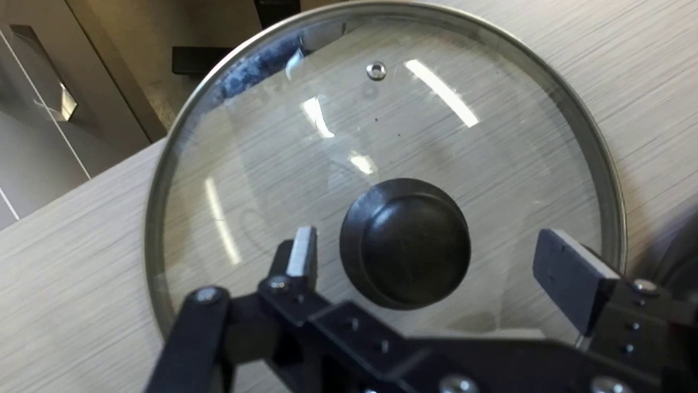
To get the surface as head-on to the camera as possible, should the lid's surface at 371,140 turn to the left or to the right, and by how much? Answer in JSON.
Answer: {"turn": "left", "degrees": 6}
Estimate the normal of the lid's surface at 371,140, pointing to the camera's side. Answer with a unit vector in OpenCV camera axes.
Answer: [0.04, -0.04, -1.00]
